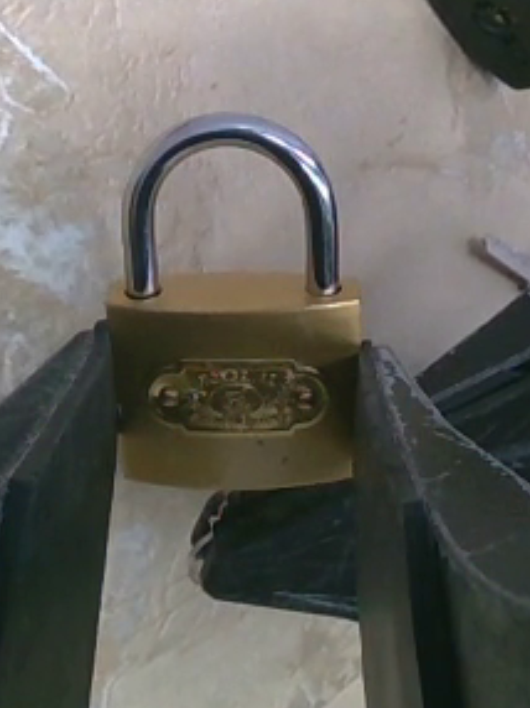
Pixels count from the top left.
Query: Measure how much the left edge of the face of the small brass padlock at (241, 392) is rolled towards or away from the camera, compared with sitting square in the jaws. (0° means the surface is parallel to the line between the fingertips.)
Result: 2 deg away.
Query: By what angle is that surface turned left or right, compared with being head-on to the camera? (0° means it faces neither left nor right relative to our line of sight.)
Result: 4 deg left.
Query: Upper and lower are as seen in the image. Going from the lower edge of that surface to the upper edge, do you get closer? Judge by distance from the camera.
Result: Yes.
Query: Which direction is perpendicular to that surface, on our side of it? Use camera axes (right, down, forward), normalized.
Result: (-0.04, 0.47, -0.88)
